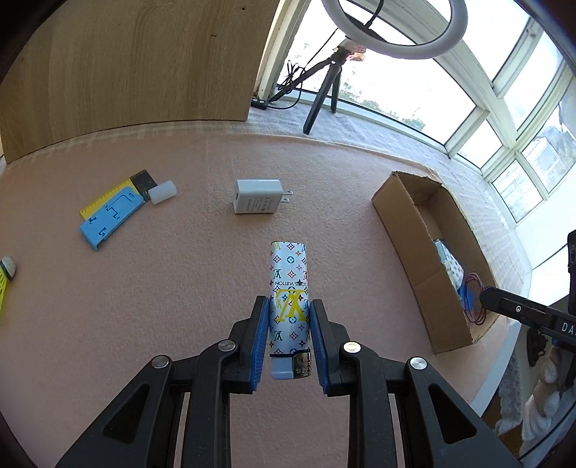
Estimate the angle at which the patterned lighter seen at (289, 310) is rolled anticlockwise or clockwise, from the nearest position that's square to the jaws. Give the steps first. Ends: upper (287, 241); lower (291, 378)
Axis, lower to upper (right, down, forward): [-0.02, -0.88, 0.48]
Fingers: [-0.01, -0.21, 0.98]
Result: 2° anticlockwise
